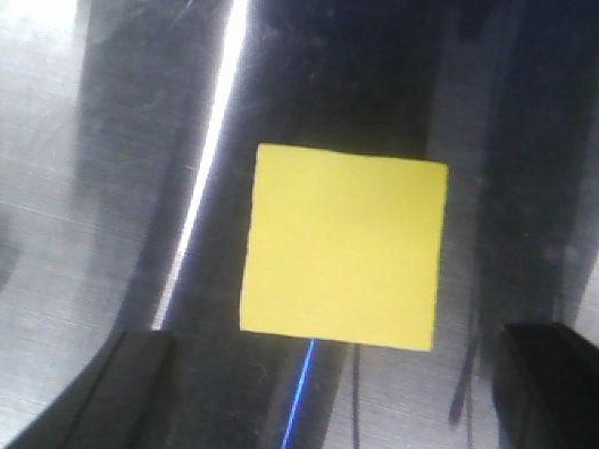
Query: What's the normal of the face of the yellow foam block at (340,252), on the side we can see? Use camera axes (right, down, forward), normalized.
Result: [-0.10, -0.07, -0.99]
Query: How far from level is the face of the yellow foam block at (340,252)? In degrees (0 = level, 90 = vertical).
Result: 4 degrees.
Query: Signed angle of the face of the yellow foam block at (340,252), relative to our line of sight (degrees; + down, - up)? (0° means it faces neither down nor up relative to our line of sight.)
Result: -1
